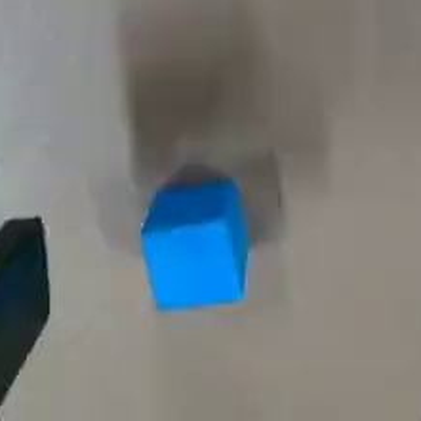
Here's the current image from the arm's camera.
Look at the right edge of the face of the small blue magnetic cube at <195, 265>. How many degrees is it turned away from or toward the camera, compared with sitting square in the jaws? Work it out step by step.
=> Normal (right, down, forward): x=-0.07, y=0.46, z=-0.88
Line between the fingertips: x=0.99, y=0.01, z=-0.12
Result: Away from the camera by 2 degrees.
